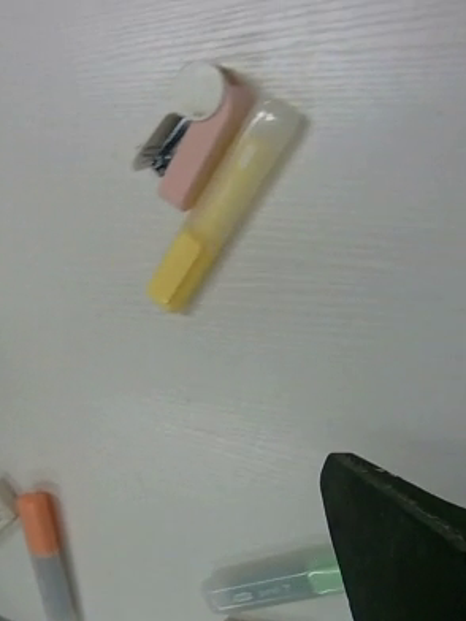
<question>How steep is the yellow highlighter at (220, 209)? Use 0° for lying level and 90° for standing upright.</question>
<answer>3°.</answer>
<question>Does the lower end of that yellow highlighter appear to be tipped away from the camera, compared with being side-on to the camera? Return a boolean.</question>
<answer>True</answer>
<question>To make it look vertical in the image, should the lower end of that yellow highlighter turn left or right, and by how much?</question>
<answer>Turn it 32° right.</answer>
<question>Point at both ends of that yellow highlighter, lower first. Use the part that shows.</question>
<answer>(160, 305) and (286, 103)</answer>
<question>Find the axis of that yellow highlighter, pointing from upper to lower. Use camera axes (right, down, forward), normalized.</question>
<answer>[-0.53, 0.78, 0.32]</answer>
